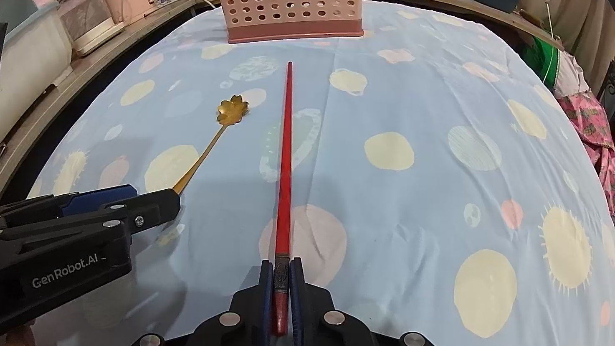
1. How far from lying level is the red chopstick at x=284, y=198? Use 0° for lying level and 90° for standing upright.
2 degrees
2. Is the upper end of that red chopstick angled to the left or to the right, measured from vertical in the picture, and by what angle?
to the right by 2 degrees
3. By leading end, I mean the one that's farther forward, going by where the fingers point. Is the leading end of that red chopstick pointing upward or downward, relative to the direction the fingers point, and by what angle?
upward by 41 degrees
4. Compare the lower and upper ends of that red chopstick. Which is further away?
the upper end
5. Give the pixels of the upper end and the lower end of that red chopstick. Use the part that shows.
x=290, y=62 and x=278, y=335
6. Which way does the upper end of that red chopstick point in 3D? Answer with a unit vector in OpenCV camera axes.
[-0.02, -0.75, 0.66]
